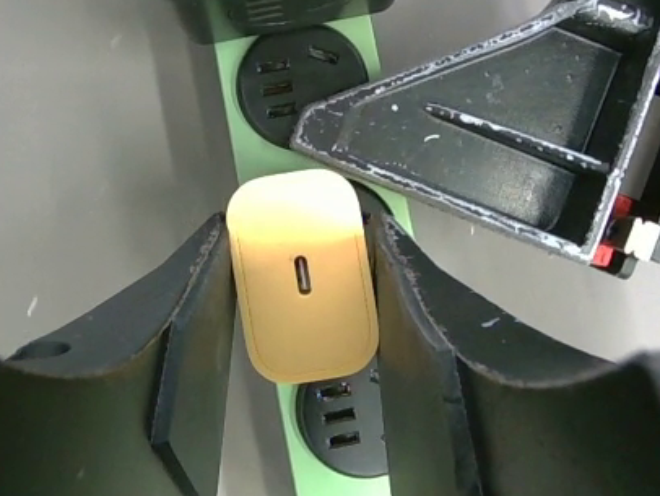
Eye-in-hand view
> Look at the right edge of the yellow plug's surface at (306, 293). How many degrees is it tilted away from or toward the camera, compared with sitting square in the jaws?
1° away.
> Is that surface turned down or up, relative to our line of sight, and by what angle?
6° down.
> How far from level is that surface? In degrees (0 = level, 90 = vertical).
30°.
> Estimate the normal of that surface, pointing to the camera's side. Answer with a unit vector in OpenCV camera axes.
[0.04, 0.04, -1.00]
